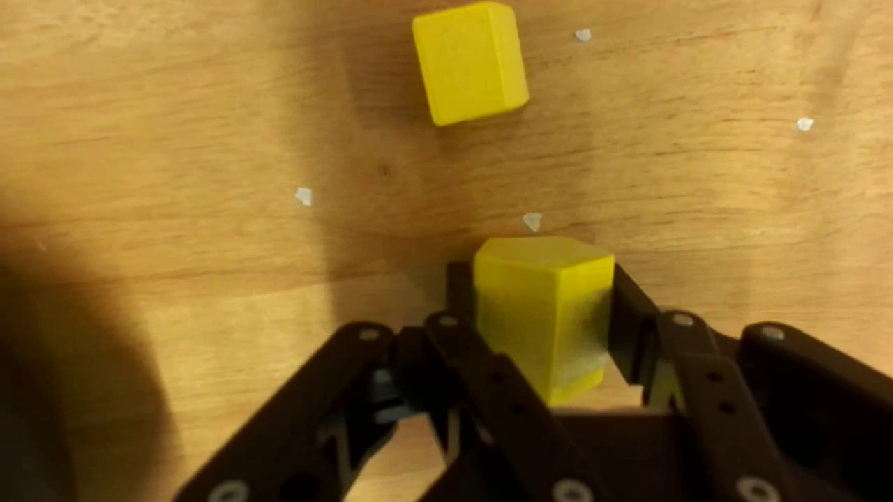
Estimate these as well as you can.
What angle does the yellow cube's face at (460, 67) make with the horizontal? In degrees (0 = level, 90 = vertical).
1 deg.
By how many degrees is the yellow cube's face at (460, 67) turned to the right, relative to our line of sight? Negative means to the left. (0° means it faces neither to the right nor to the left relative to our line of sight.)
7
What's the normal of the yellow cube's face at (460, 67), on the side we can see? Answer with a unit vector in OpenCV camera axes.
[0.09, 0.26, -0.96]
